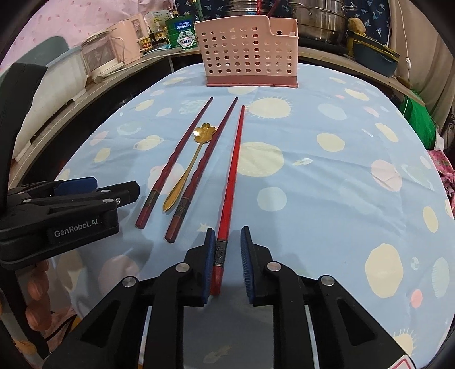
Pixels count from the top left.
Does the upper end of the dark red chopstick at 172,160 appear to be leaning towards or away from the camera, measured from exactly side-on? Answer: away
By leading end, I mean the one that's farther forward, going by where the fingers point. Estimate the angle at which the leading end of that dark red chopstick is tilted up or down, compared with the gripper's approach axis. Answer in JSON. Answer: {"direction": "up", "degrees": 40}
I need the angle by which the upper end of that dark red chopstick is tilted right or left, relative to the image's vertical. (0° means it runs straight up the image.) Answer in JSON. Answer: {"direction": "right", "degrees": 29}
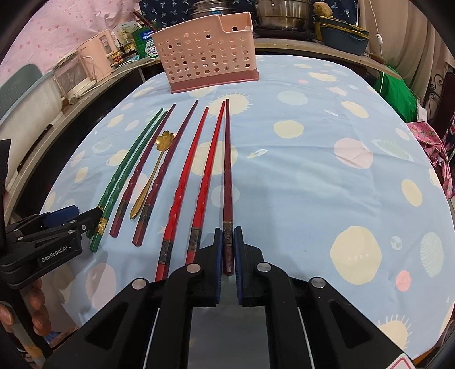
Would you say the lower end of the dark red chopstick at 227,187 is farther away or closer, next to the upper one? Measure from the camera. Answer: closer
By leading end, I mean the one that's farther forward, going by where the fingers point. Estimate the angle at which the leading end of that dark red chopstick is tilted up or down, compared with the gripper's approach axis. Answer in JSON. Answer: {"direction": "up", "degrees": 40}
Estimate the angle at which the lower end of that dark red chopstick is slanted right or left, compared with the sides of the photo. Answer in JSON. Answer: {"direction": "none", "degrees": 0}
